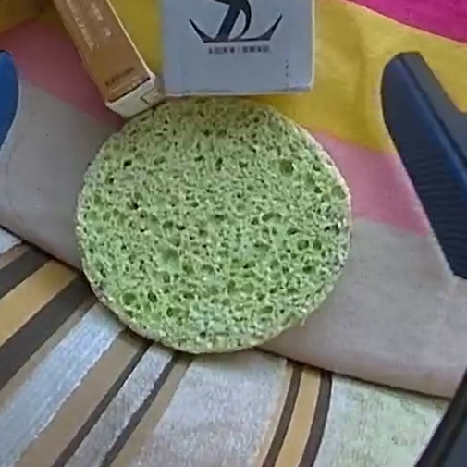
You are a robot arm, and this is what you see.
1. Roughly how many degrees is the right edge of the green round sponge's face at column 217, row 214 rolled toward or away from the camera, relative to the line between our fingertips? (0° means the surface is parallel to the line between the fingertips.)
Toward by 3°
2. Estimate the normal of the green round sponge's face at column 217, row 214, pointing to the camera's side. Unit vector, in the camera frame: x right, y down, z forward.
x=0.01, y=0.02, z=-1.00
